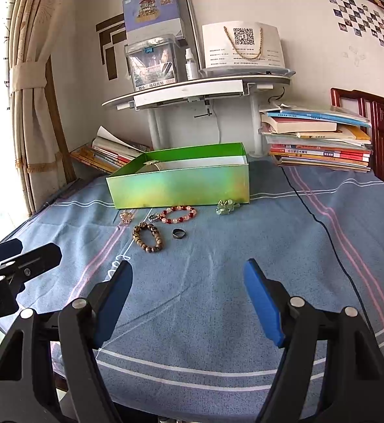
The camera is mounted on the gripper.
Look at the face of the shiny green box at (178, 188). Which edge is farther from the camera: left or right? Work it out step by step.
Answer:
Normal (right, down, forward): (-0.17, 0.50, -0.85)
Result: left
